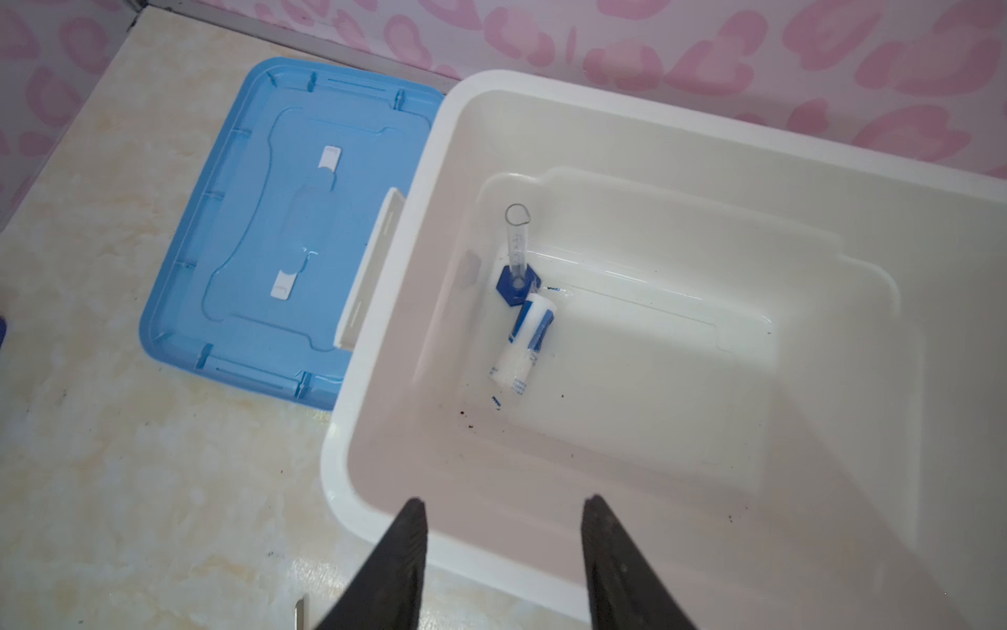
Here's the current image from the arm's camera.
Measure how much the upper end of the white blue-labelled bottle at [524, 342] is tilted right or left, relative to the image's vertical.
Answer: Right by 23 degrees
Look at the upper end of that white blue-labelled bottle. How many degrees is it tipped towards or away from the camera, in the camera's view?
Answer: Away from the camera by 7 degrees
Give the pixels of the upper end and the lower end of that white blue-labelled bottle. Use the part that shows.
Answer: [544, 295] and [504, 390]
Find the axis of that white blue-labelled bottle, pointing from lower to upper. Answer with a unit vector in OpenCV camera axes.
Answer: [0.42, -0.89, 0.16]
